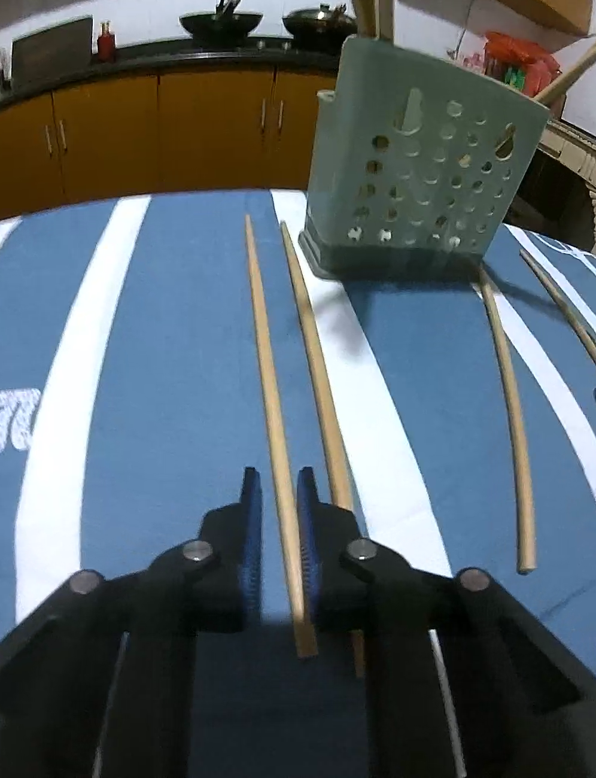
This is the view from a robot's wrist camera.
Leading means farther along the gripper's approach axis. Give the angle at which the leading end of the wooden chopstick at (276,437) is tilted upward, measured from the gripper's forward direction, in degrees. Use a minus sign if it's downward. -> 38
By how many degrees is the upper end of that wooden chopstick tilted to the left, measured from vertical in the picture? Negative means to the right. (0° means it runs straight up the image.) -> 8
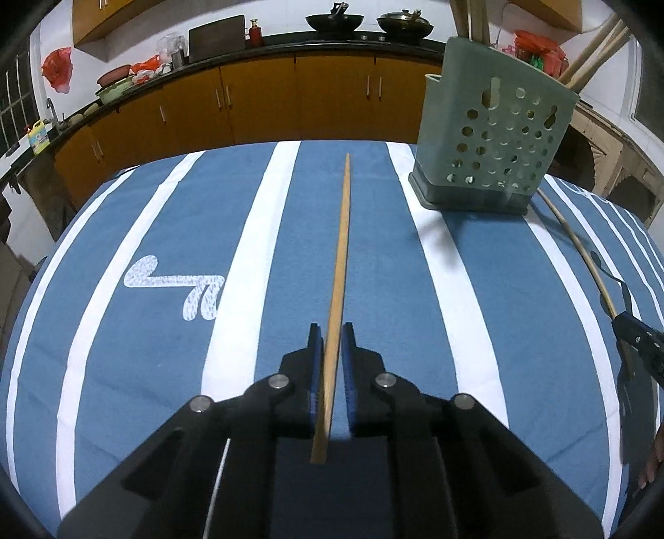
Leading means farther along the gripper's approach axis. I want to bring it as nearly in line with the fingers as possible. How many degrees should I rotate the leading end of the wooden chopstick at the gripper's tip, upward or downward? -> Turn it 35° down.
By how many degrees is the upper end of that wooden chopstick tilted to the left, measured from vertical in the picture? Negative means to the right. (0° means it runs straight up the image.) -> -5
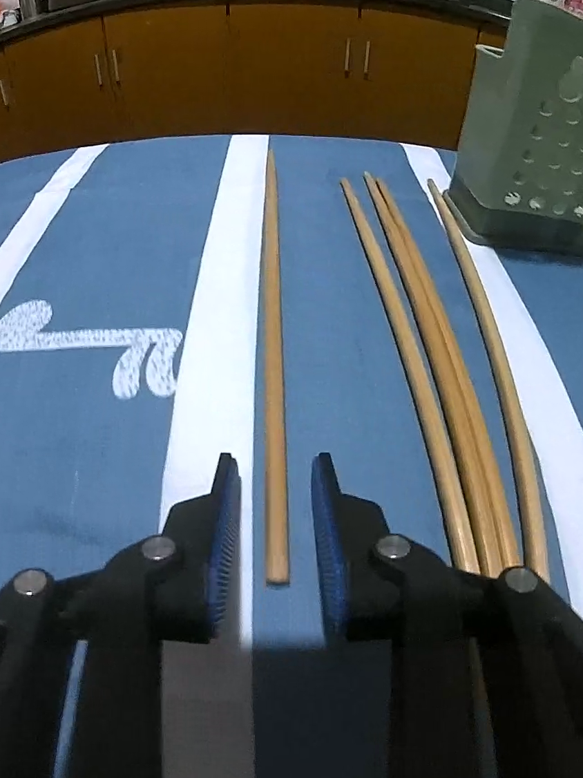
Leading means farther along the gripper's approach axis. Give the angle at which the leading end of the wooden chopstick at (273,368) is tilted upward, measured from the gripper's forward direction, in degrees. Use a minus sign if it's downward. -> 36
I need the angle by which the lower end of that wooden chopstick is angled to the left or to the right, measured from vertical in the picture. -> 1° right.
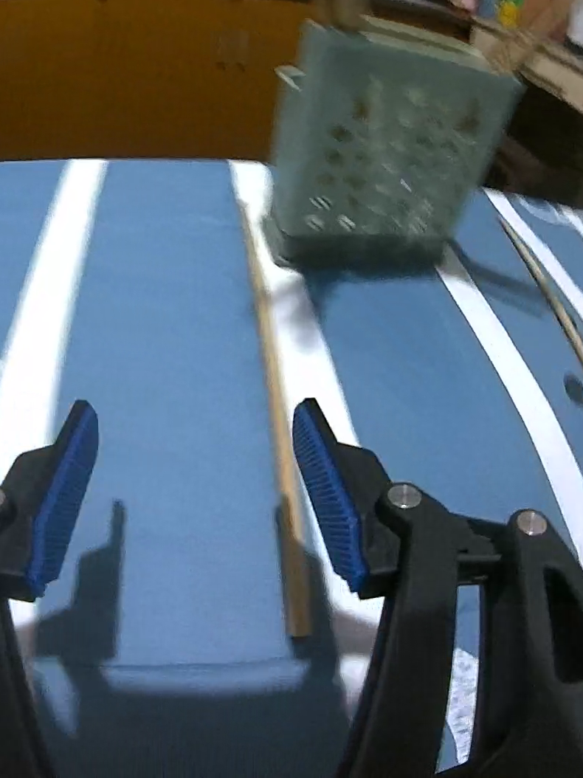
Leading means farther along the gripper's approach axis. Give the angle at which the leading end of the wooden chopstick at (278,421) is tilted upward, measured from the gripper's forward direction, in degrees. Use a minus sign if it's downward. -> 28
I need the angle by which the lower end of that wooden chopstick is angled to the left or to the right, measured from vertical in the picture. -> 8° right.
